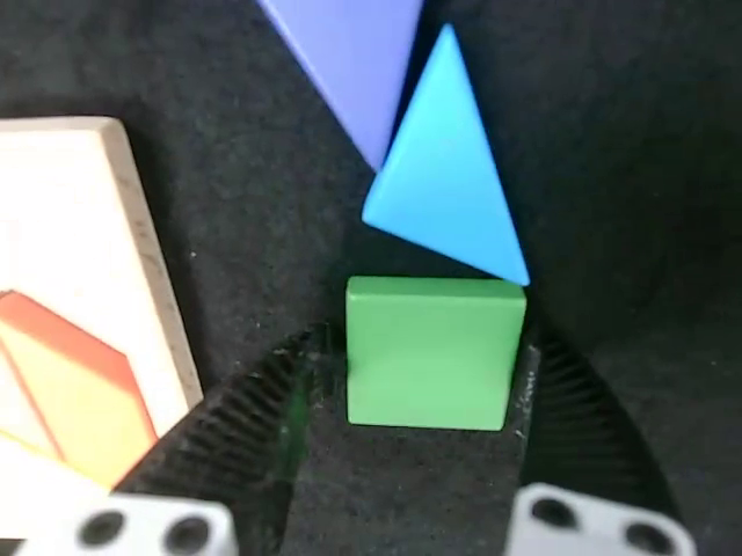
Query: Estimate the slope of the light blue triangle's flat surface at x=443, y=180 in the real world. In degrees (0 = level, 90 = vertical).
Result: 2°.
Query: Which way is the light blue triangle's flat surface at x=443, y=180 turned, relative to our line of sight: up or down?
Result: Down.
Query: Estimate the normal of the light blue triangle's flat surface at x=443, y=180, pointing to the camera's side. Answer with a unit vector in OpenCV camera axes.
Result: x=0.00, y=0.53, z=-0.85
